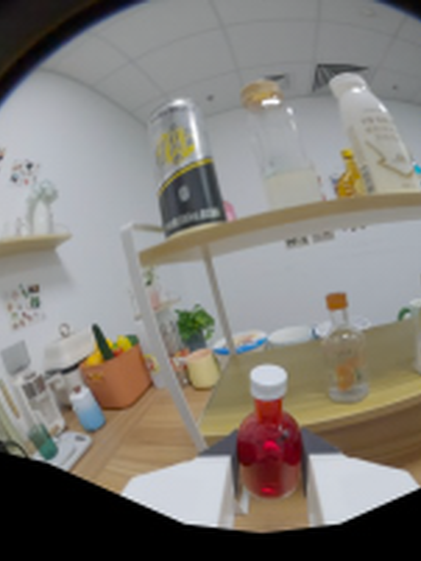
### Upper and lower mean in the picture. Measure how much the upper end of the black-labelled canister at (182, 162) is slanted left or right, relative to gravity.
Left by 2 degrees

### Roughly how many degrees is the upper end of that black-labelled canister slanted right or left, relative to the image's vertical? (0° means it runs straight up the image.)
Left by 13 degrees

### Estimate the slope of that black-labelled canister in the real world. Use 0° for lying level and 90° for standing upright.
87 degrees

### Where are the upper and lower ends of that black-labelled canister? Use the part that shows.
(169, 101) and (198, 228)

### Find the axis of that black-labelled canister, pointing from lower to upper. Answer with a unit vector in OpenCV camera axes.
x=-0.29, y=-0.96, z=-0.01

